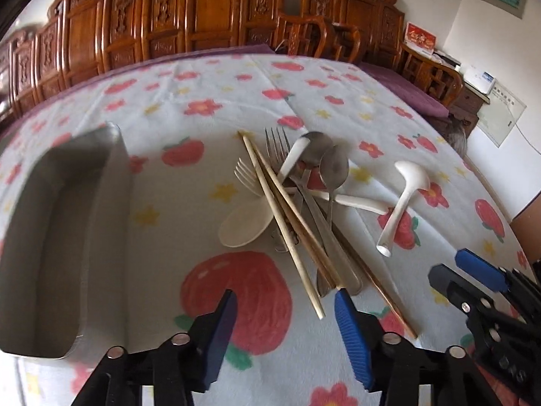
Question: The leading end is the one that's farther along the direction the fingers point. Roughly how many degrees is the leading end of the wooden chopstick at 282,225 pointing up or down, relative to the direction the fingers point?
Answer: 44 deg up.

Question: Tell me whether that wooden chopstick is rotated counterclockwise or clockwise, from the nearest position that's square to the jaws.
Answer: Counterclockwise.

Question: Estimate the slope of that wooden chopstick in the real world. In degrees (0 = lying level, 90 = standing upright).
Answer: 2 deg.

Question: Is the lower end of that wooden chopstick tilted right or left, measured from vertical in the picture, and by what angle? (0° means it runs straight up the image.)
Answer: 23 deg right.

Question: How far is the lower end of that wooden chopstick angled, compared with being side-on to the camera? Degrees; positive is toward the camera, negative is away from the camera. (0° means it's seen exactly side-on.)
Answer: 39

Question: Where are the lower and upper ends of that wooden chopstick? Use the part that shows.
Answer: 322,318 and 242,132

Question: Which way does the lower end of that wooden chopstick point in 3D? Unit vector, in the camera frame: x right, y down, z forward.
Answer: x=0.31, y=0.73, z=-0.61

